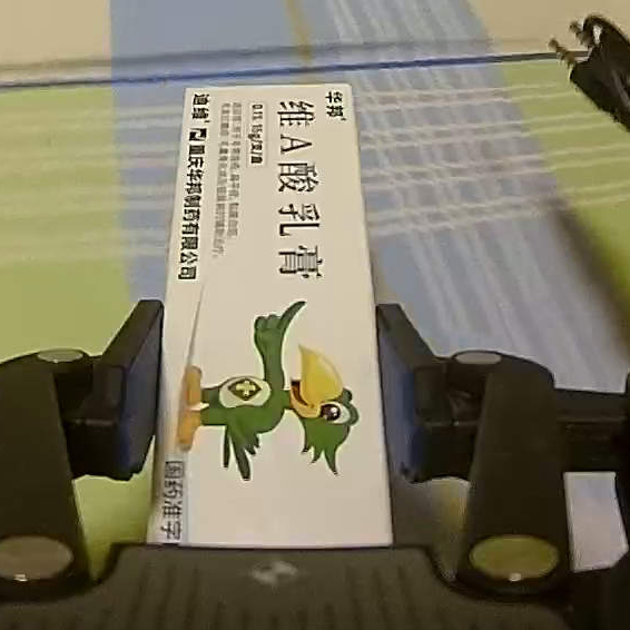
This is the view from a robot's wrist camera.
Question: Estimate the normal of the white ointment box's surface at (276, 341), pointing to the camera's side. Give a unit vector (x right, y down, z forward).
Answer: [0.01, -0.53, -0.84]

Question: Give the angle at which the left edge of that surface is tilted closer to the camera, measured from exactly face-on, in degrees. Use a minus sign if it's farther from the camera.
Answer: -2

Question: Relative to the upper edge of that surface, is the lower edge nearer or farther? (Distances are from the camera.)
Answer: nearer

